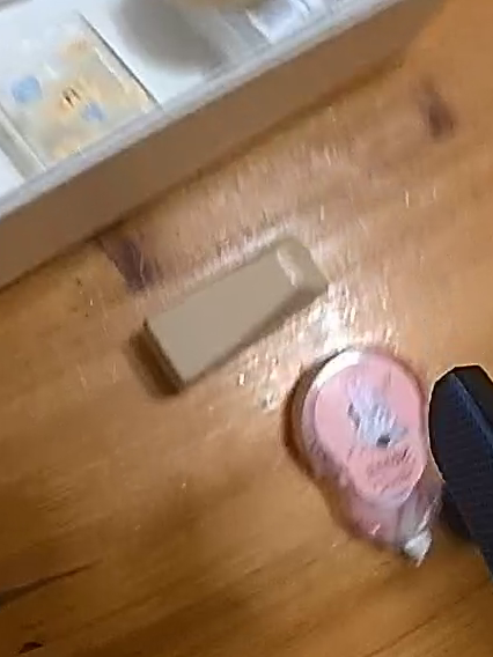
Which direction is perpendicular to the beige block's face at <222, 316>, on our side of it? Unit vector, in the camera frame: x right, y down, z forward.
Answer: x=-0.09, y=0.09, z=-0.99
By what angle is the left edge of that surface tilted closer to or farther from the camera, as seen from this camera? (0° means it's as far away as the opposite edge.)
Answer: farther from the camera by 7 degrees
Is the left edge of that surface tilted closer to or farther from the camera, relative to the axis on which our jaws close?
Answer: farther from the camera
